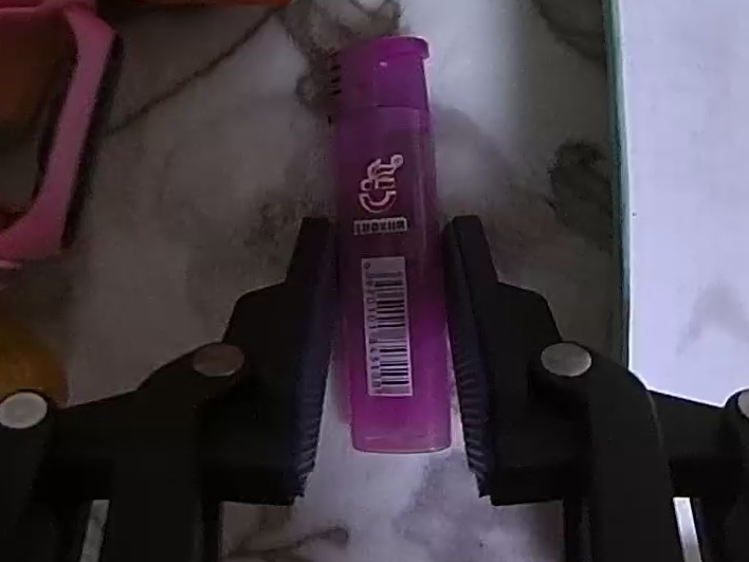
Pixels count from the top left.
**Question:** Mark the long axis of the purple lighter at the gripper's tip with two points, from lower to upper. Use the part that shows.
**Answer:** column 399, row 453 and column 378, row 37

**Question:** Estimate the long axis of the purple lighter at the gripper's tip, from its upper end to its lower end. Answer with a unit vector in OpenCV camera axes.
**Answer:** x=0.05, y=1.00, z=0.08

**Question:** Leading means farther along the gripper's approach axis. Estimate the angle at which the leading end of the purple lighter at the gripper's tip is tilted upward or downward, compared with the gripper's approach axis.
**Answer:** Up by 61 deg

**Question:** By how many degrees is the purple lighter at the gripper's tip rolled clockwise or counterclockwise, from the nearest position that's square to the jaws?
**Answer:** CCW by 3 deg

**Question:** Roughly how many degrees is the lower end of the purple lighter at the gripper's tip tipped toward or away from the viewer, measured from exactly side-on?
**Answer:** Away by 2 deg

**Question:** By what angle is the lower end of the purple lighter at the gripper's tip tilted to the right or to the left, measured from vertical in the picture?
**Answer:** Right by 3 deg

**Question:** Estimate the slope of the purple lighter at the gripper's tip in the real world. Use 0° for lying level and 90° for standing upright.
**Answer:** 2 deg

